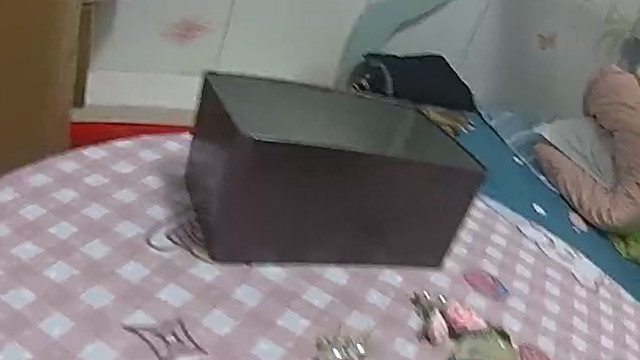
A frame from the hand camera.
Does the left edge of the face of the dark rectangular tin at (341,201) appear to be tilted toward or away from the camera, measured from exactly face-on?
Toward the camera.
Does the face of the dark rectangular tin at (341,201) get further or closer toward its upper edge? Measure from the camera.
Closer.
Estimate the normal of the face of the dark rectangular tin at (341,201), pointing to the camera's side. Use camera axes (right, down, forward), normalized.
(0.34, 0.50, -0.79)
